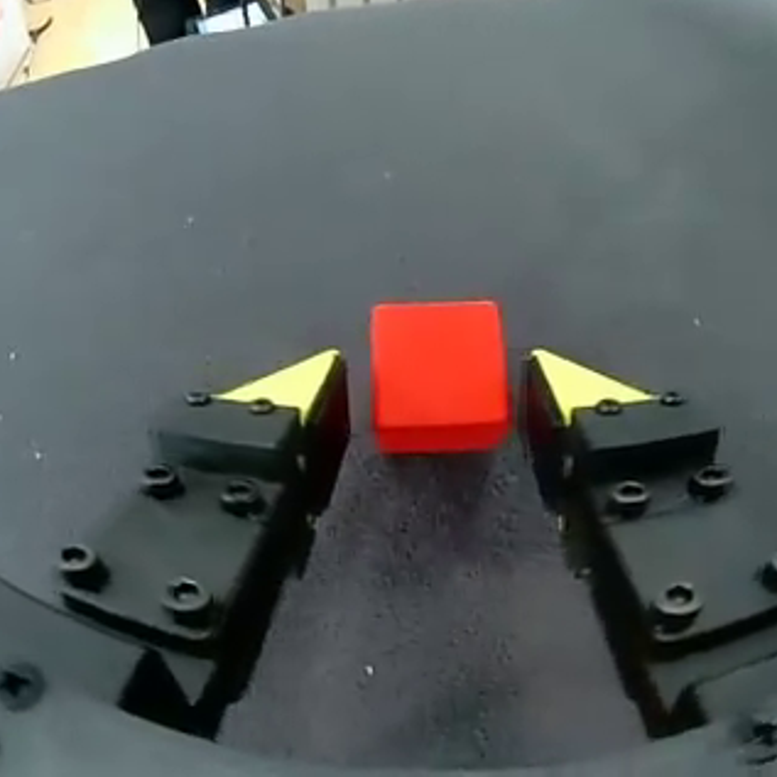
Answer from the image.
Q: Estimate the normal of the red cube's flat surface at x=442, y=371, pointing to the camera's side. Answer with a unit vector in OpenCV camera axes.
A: [-0.08, -0.29, -0.95]
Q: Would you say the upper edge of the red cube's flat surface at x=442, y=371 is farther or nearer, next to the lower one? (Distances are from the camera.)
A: Farther.
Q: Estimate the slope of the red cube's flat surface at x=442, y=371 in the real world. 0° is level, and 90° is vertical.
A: 2 degrees.
